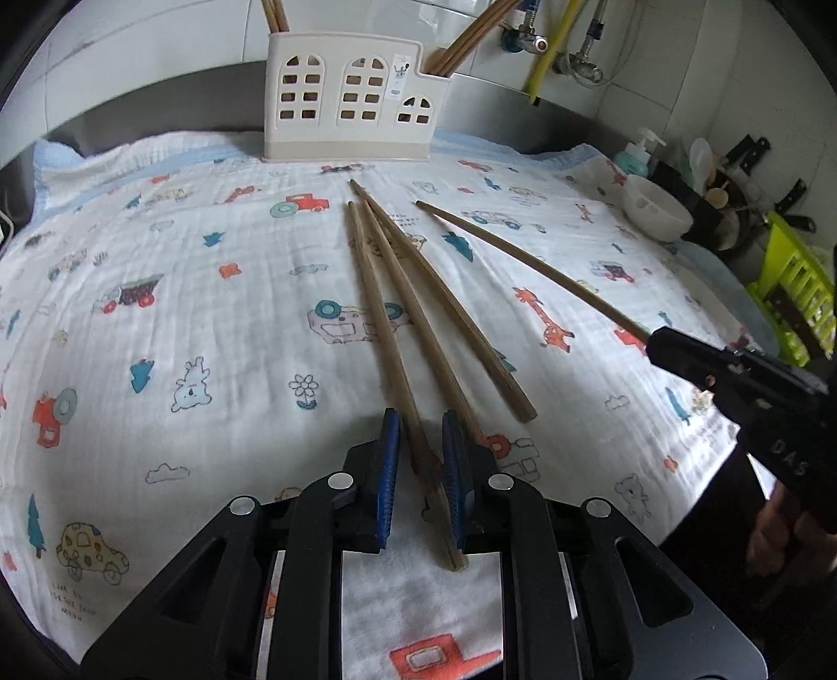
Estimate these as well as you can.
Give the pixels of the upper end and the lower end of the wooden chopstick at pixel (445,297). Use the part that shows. (353,178) and (532,419)
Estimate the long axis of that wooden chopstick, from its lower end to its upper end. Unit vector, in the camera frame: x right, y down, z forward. x=-0.45, y=-0.74, z=0.50
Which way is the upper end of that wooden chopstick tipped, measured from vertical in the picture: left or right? left
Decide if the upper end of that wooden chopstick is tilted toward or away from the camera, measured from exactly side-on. away
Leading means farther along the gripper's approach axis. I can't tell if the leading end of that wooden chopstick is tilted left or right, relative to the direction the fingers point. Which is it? left
